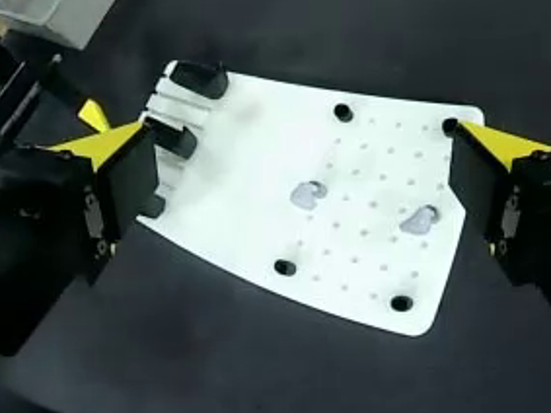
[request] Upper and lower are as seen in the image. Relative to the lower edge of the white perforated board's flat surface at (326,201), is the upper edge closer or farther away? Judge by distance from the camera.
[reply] Farther away
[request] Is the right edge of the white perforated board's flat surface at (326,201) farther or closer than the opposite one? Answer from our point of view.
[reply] Closer
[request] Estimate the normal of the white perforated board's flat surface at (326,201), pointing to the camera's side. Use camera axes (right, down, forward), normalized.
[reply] x=-0.44, y=-0.22, z=-0.87
